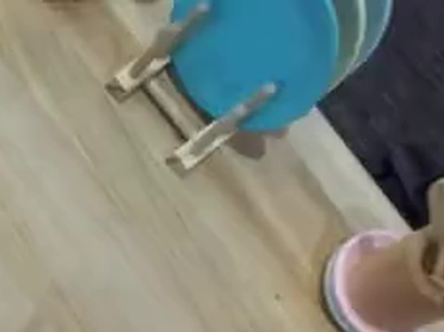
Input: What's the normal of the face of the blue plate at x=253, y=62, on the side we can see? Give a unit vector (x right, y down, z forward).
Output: [-0.51, 0.44, -0.74]
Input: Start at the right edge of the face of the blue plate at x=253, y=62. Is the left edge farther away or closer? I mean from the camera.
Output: Farther away.
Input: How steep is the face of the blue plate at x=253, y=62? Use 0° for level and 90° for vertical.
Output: 80°.
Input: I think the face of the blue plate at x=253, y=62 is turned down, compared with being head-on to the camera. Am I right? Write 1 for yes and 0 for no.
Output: 1
